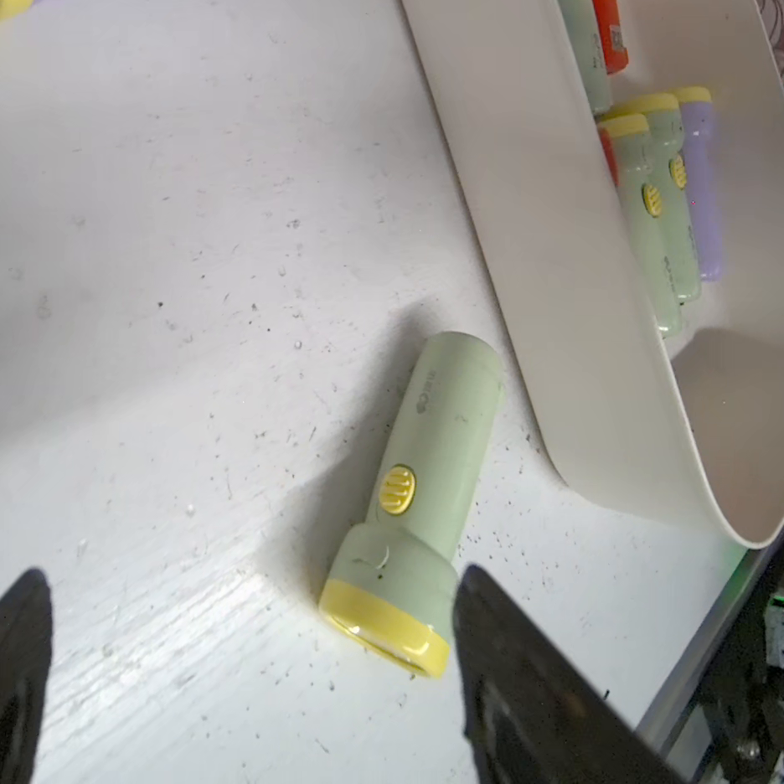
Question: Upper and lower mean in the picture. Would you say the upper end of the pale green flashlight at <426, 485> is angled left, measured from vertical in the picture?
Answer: nope

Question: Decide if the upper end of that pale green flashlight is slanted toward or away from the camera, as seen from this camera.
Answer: away

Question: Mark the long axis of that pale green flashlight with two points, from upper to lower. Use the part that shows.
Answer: <469, 334> and <377, 653>

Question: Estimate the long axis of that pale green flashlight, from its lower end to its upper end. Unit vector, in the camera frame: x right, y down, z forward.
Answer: [0.32, -0.83, 0.46]

